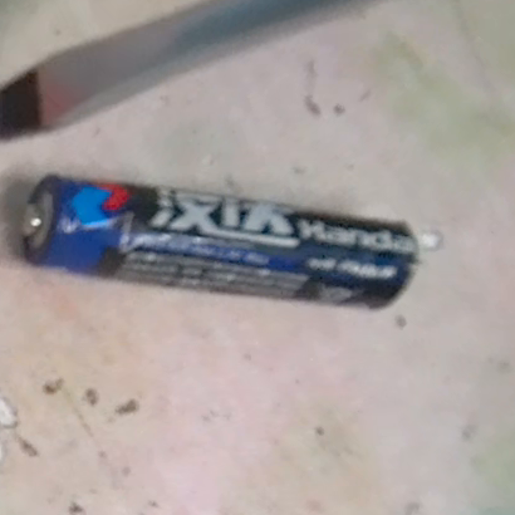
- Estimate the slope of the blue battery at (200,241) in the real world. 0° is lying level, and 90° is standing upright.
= 1°.
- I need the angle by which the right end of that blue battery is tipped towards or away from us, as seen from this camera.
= 32° away from us.
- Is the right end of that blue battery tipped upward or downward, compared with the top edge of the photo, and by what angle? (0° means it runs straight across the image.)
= 8° downward.
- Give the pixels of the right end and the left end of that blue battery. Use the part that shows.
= (413,270) and (23,218)
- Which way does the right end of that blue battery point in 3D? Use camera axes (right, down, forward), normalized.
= x=0.81, y=0.15, z=0.56
